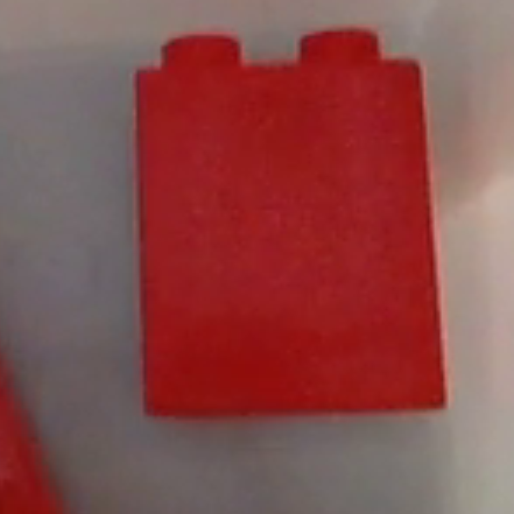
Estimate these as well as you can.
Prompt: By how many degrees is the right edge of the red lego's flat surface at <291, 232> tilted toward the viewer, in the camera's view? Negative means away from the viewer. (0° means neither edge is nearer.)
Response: -3

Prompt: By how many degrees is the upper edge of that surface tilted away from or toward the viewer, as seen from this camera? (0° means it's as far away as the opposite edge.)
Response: Away by 7 degrees.

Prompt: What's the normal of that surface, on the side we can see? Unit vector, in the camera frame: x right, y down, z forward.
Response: [0.03, -0.10, -0.99]

